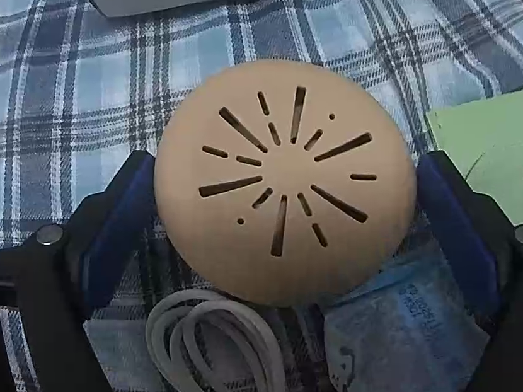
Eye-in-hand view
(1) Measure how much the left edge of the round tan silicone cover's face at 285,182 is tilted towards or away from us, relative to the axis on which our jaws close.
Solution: 0°
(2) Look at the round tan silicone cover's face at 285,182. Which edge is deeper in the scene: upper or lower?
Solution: Upper
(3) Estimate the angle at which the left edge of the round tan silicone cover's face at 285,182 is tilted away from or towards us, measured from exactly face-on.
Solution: 0°
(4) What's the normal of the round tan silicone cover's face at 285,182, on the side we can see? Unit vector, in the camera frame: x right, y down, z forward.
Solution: x=-0.06, y=-0.21, z=-0.98
